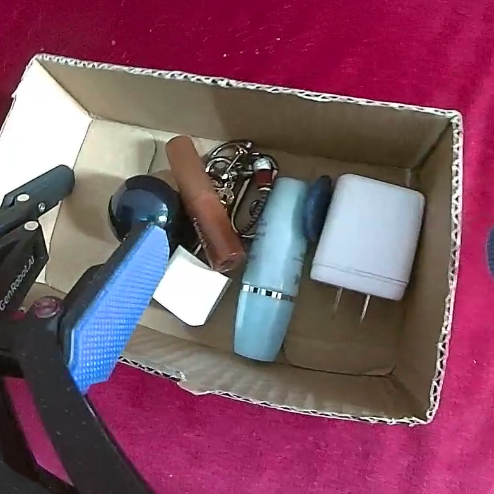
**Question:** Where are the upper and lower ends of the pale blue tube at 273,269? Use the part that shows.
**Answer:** 291,177 and 257,360

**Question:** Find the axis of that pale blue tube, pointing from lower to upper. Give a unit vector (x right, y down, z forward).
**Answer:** [0.21, -0.97, 0.10]

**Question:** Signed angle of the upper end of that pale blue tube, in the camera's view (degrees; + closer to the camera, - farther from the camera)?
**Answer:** -3

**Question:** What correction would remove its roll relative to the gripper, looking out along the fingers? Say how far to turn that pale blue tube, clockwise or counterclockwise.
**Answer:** Turn it CCW by 11 degrees.

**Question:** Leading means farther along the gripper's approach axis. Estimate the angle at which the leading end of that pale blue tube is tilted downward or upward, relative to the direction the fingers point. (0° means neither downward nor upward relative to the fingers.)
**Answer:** Up by 47 degrees.

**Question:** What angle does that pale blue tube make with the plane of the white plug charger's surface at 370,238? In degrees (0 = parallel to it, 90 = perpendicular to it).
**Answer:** 3 degrees.

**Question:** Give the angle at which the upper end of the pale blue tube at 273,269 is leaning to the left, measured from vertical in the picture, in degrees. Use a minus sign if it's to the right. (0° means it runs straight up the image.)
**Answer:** -10

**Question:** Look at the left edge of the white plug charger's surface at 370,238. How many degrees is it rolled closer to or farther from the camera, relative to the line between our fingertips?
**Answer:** 0 degrees.

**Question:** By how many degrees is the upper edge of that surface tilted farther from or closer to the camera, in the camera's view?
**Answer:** Farther by 6 degrees.

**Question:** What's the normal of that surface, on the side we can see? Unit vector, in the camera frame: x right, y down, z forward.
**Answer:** [-0.21, -0.09, -0.97]

